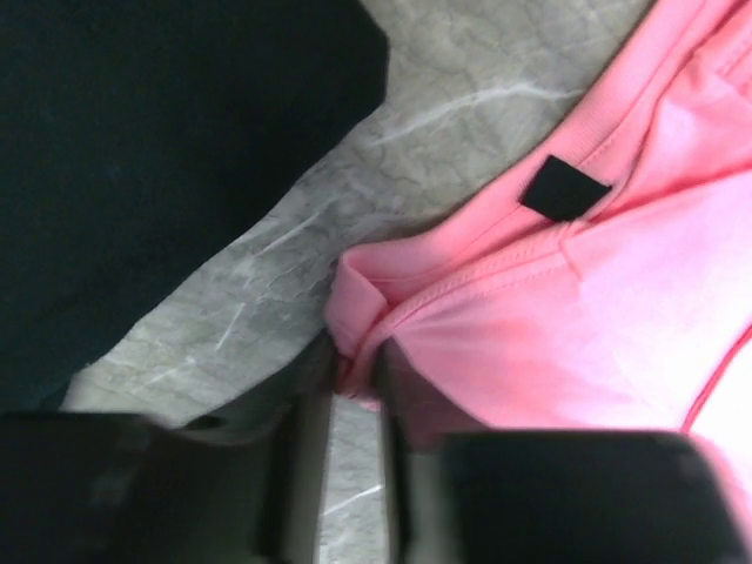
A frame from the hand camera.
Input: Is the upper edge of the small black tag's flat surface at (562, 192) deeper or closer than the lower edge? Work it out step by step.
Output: Normal (right, down, forward): x=0.05, y=0.49, z=-0.87
Result: closer
